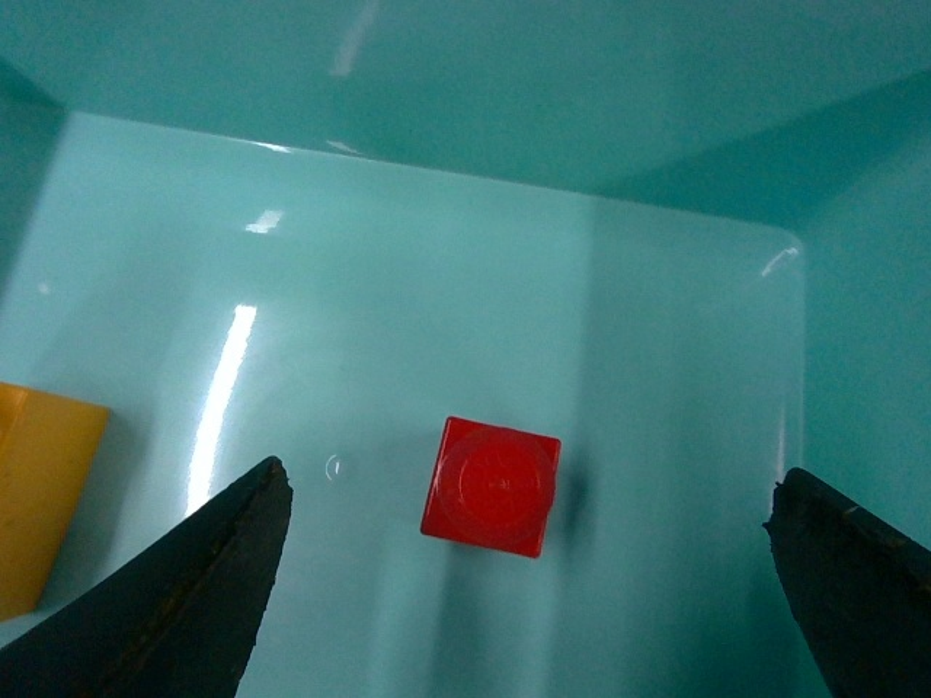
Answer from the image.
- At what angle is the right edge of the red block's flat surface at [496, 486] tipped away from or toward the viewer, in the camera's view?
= 0°
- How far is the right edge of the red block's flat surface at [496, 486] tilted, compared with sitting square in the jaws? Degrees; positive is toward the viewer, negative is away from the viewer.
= 2
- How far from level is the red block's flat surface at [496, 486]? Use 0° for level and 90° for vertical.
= 7°
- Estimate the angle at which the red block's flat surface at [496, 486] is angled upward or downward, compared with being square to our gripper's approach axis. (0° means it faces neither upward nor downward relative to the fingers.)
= 38° upward
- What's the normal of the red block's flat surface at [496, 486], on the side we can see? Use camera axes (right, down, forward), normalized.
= [-0.06, -0.16, -0.99]
